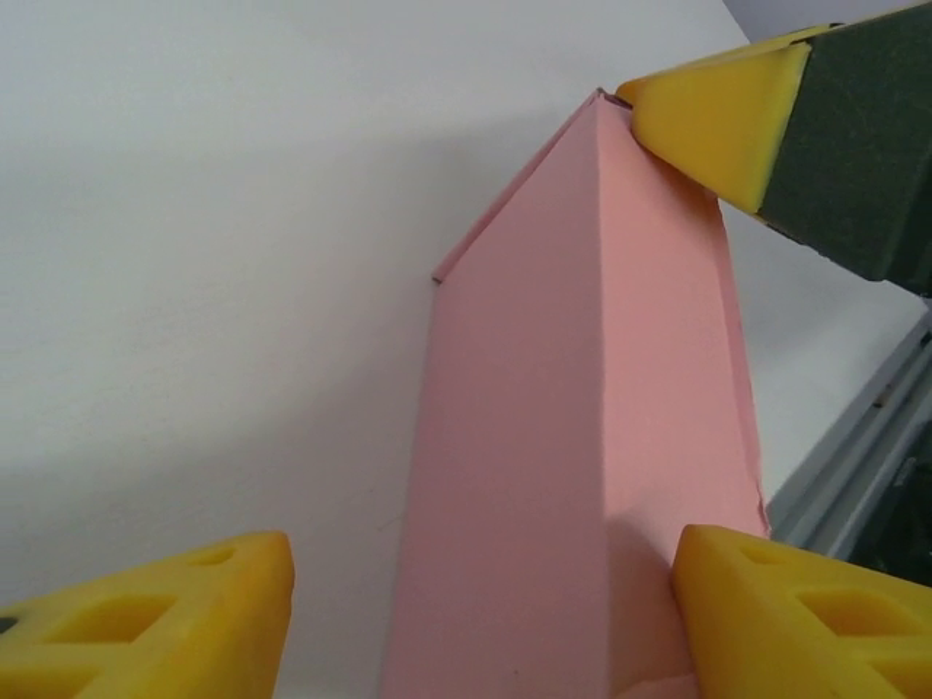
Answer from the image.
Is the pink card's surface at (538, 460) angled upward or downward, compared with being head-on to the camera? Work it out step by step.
Normal (right, down, forward): (-0.86, -0.32, -0.39)
Result: Up.
